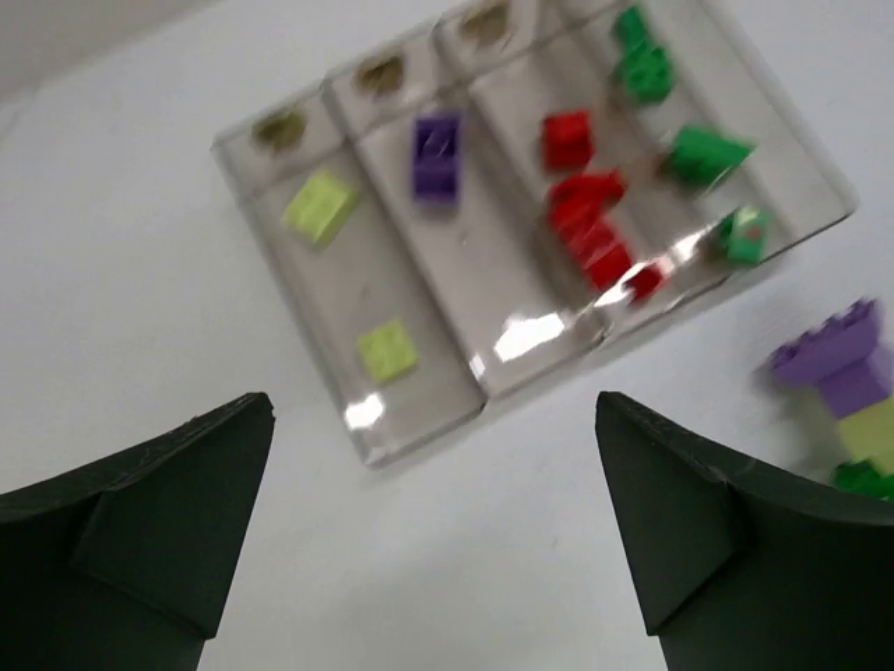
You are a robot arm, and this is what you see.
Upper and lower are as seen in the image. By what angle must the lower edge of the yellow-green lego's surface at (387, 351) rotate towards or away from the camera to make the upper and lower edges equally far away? turn it away from the camera by 8 degrees
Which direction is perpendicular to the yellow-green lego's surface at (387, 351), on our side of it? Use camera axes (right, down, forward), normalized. (-0.06, -0.16, -0.98)
